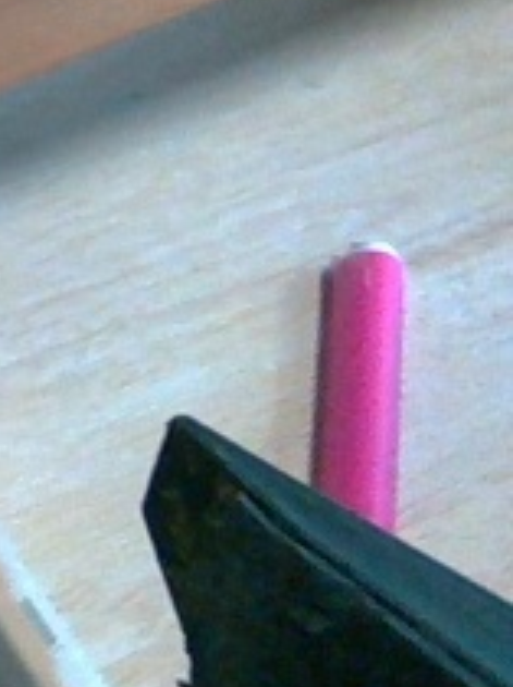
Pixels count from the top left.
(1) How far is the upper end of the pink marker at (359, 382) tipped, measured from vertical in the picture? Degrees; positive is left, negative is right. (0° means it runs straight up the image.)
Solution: -3
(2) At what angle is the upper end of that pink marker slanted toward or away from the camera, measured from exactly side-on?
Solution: 29° away
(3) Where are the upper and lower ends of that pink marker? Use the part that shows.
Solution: (366, 243) and (352, 522)
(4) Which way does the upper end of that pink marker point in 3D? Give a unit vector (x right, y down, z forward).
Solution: (0.08, -0.87, 0.49)
